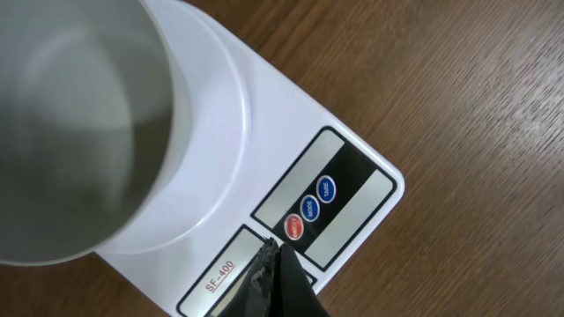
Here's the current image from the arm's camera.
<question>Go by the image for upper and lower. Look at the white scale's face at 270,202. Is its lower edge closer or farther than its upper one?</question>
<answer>Farther.</answer>
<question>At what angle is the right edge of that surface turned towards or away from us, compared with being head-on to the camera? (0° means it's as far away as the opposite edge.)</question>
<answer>2° towards.</answer>
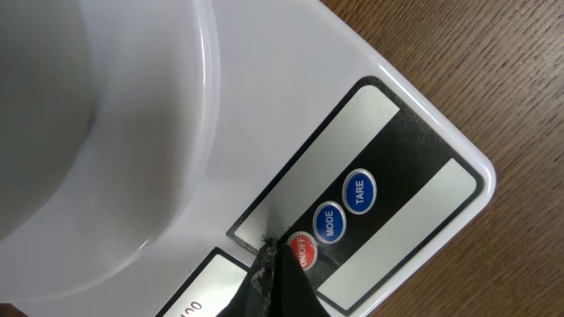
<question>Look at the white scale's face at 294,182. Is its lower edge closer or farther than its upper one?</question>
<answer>Farther.</answer>
